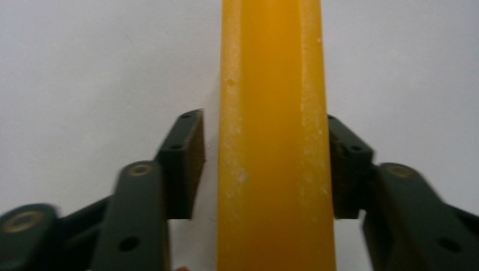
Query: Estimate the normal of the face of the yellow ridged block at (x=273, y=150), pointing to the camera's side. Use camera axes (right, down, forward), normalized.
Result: (0.00, -0.18, -0.98)
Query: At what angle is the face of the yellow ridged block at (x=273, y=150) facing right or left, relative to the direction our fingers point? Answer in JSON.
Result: {"direction": "none", "degrees": 0}
